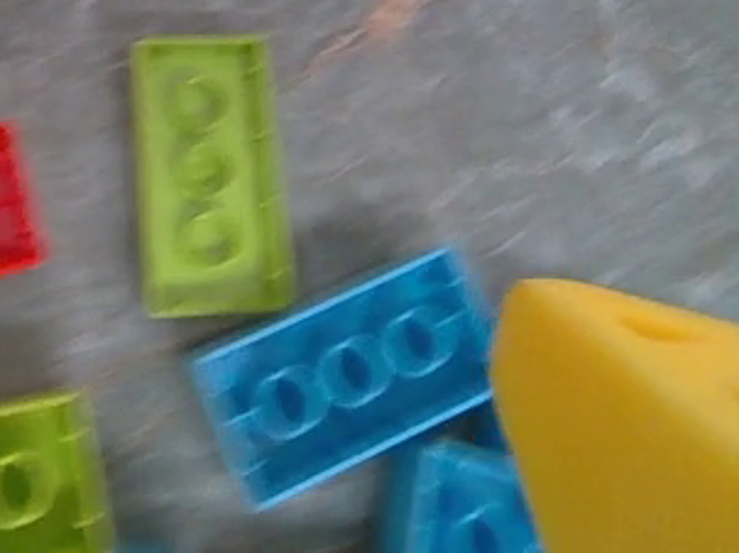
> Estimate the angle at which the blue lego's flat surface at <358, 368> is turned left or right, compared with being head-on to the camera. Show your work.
Normal (right, down, forward): [0.34, -0.04, -0.94]
Result: Right by 19°
